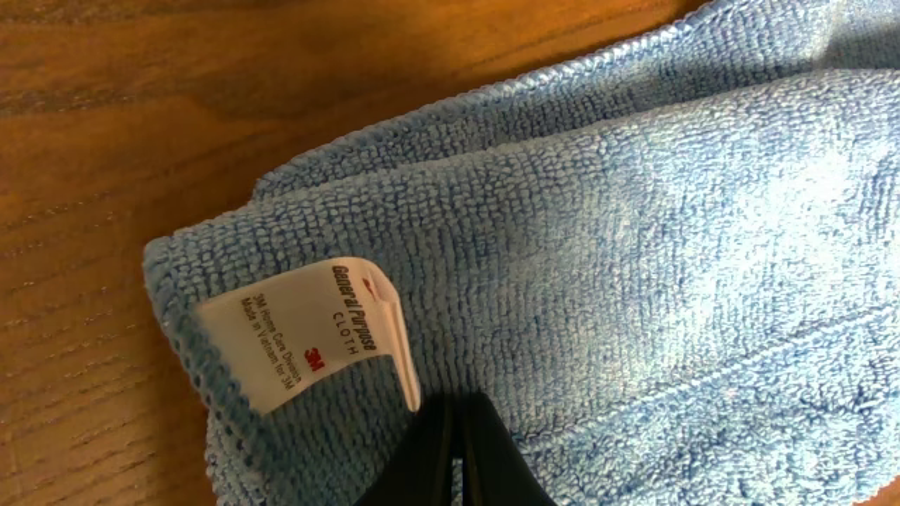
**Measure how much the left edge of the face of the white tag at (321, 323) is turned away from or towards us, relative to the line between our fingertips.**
11° towards us.

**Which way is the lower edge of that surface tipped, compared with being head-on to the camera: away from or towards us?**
Away from us.

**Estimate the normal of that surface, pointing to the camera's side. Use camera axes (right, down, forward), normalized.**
[0.18, 0.30, -0.94]

